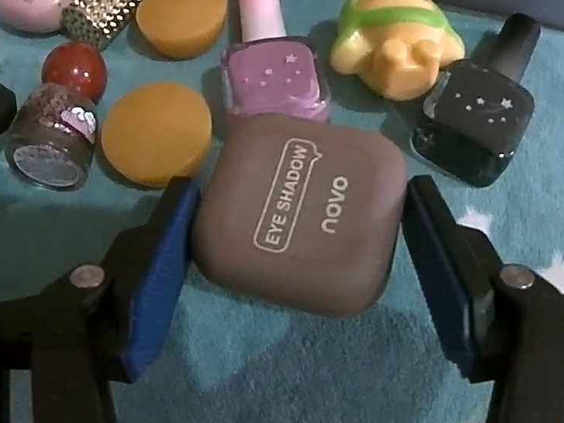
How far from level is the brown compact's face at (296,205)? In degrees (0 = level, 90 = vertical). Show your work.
Normal (right, down, forward): [-0.07, -0.36, -0.93]
Up: [-0.05, -0.40, -0.91]
Result: 3°.
